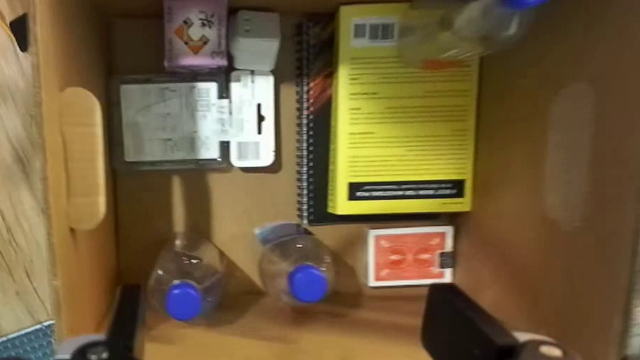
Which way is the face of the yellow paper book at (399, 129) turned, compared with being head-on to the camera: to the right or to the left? right
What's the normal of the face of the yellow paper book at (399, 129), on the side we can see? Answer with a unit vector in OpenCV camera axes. (0.20, 0.05, -0.98)
